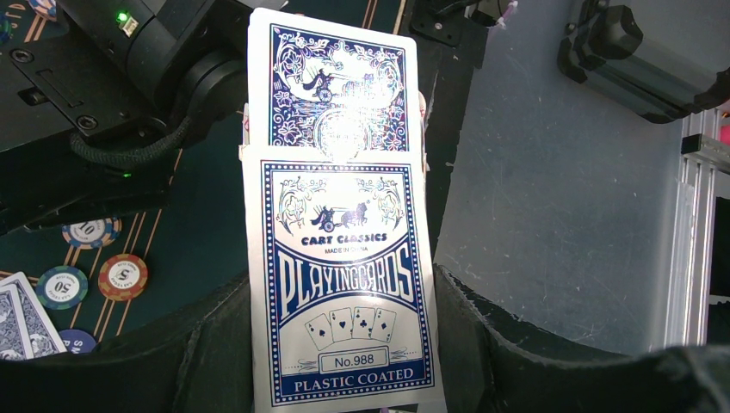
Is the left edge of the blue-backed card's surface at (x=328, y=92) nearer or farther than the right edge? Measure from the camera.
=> nearer
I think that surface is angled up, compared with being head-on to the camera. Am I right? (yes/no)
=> yes
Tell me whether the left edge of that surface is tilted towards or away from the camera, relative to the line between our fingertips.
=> towards
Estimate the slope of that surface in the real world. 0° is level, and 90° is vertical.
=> 5°
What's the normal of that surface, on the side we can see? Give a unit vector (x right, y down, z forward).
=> [0.32, -0.18, -0.93]
